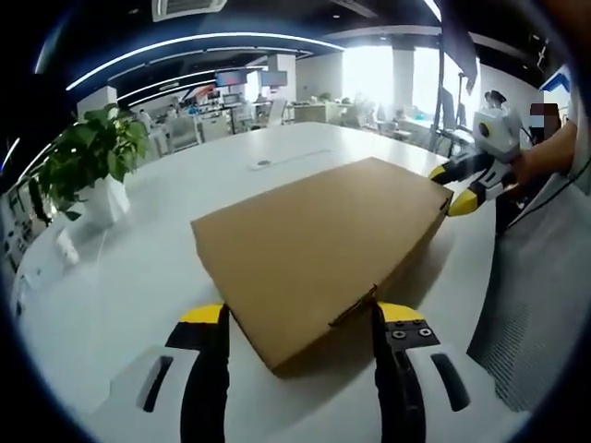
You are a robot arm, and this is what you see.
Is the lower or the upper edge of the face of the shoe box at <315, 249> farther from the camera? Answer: the upper edge
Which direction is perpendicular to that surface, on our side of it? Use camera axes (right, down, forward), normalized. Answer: (-0.04, -0.79, -0.61)
